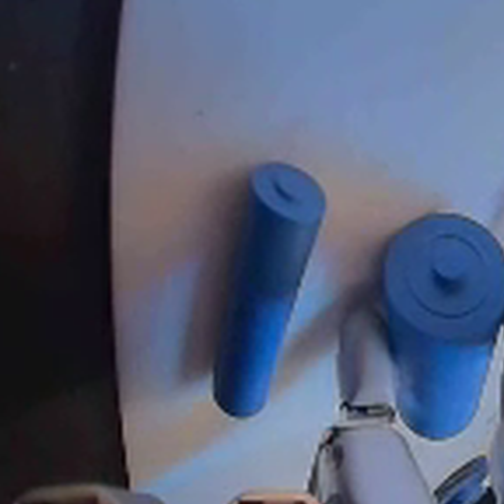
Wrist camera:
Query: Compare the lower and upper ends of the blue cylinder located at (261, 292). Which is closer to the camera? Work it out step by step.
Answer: Ends: upper (295, 169); lower (233, 416)
Axis, lower to upper (right, down, forward): [0.22, -0.77, -0.59]
Result: upper
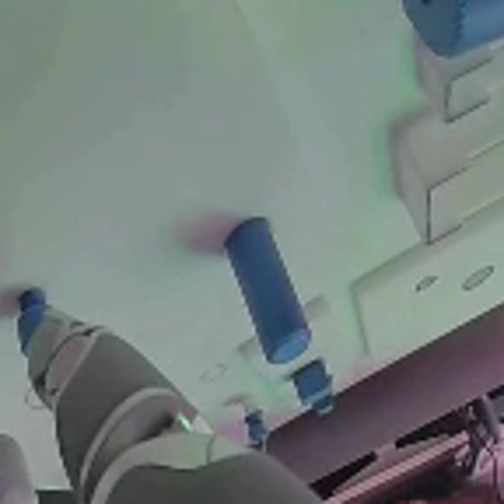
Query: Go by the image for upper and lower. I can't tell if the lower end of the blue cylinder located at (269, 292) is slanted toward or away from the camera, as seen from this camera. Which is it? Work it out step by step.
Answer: Ends: lower (294, 359); upper (242, 226)
Axis, upper to lower (right, down, forward): [0.37, 0.74, -0.56]
Result: toward
